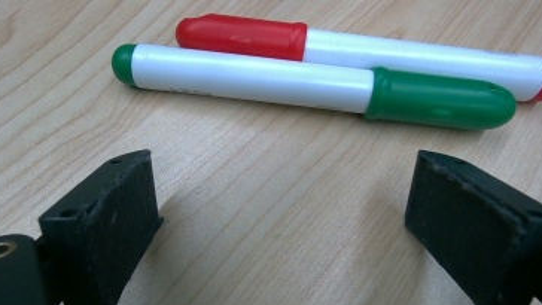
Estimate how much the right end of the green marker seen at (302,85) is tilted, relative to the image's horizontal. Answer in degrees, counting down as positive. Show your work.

Ends: right (513,112); left (112,62)
Result: 7

